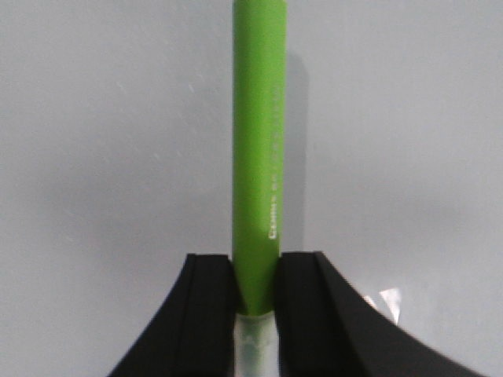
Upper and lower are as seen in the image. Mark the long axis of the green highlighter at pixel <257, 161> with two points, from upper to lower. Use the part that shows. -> <261, 0> and <253, 315>
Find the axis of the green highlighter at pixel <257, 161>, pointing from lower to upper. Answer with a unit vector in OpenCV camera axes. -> (0.02, -0.97, -0.23)
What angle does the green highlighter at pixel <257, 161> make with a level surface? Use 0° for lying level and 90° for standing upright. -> 6 deg.
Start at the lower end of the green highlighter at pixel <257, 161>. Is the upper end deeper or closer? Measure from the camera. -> Closer.
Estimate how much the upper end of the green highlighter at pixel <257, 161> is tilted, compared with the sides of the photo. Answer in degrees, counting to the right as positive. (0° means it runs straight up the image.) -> 2
